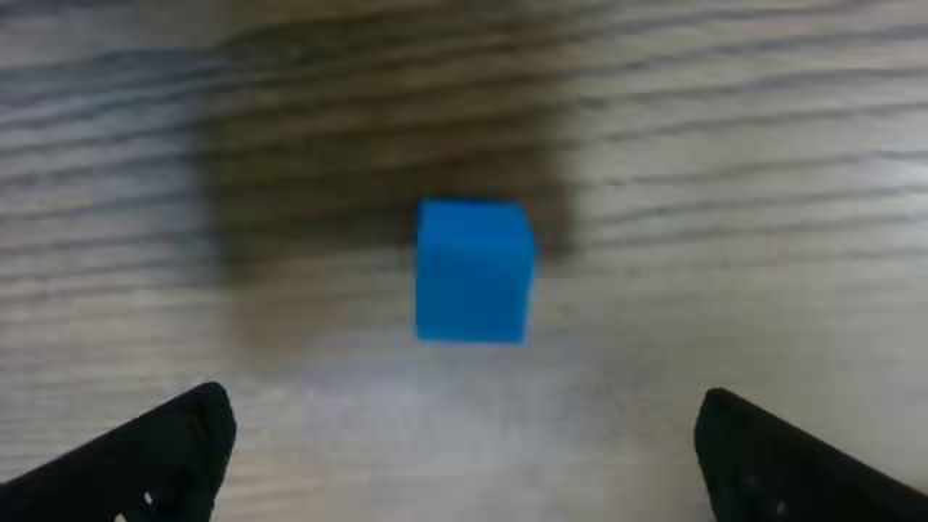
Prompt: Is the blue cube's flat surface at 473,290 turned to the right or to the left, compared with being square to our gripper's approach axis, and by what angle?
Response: 2° to the right

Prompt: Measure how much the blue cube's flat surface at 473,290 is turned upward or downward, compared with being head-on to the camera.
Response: 26° downward

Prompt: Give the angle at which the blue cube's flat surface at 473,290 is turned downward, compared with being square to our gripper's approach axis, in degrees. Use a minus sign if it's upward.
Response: -5

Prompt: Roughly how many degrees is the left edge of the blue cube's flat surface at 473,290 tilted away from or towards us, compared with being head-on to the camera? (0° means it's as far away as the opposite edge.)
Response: 3° towards us

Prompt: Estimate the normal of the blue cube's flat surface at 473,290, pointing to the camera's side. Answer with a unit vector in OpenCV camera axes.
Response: (0.02, 0.38, -0.92)

